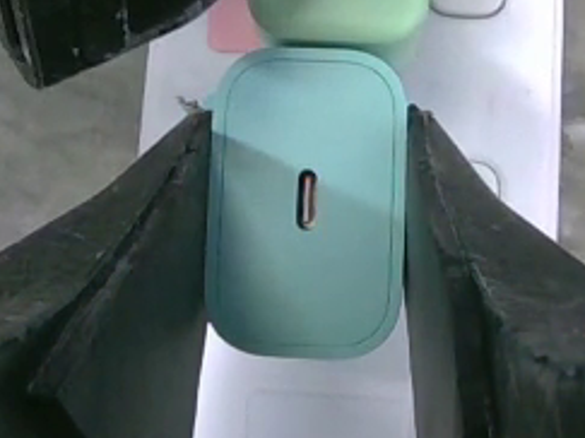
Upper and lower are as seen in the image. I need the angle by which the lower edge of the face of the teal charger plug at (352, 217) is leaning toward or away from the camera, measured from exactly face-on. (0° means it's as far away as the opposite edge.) 4 degrees away from the camera
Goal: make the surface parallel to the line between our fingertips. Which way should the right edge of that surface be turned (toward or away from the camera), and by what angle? turn it 3 degrees toward the camera
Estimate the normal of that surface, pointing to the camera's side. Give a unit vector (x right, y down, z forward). [-0.01, 0.07, -1.00]
